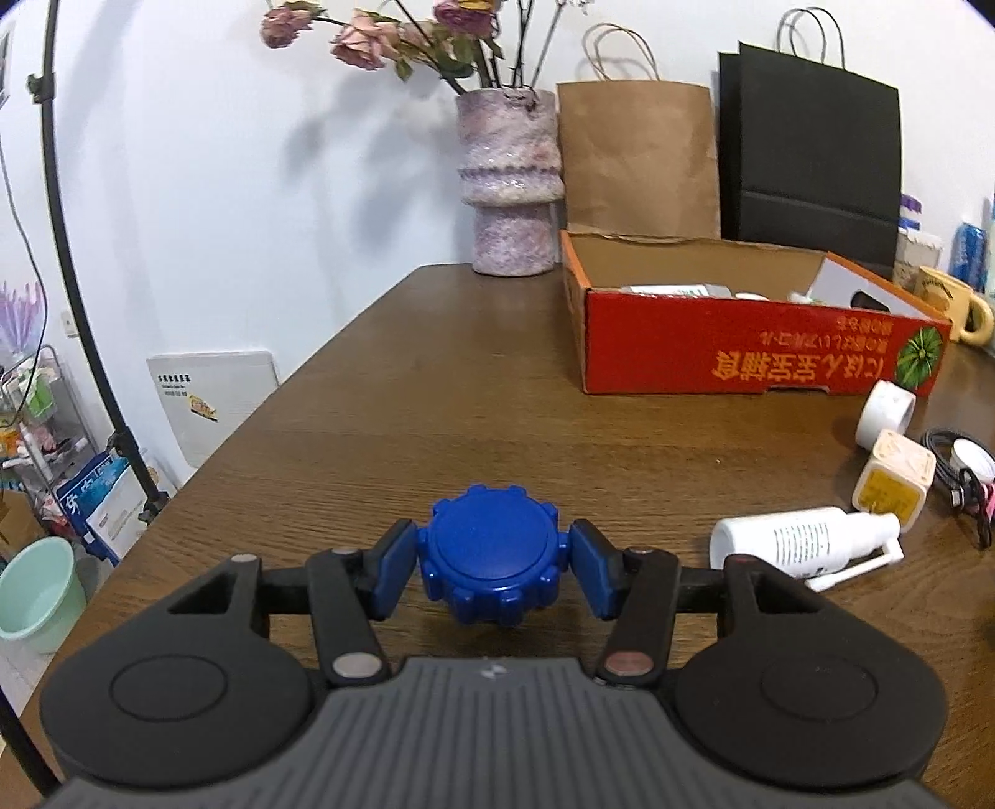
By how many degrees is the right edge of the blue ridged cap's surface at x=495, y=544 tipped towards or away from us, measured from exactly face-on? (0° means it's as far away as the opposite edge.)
towards by 4 degrees
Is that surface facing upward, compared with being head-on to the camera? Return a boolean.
true
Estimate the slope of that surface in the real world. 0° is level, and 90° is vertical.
6 degrees
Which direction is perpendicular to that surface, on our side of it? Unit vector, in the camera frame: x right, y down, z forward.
[-0.06, -0.81, -0.59]
